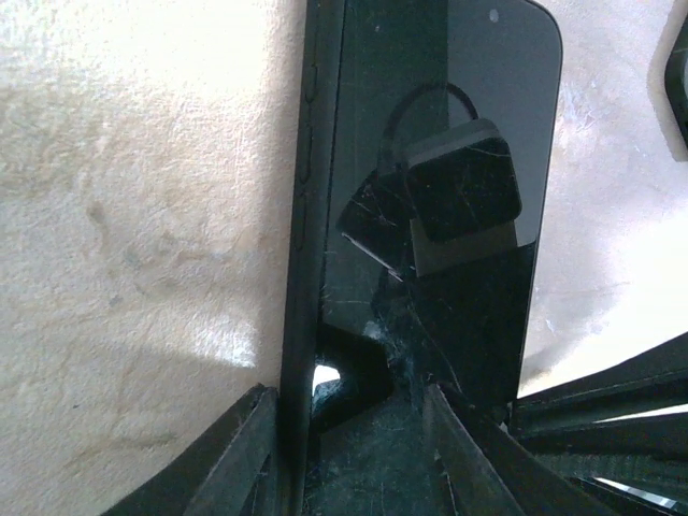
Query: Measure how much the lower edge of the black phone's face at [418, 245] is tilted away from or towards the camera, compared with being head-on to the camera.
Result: Away by 6°
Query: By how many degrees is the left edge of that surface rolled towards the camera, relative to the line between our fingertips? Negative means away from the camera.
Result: 33
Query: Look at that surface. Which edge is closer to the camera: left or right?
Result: Left
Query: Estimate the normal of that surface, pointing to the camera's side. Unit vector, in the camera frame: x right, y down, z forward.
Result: (0.52, 0.10, -0.85)
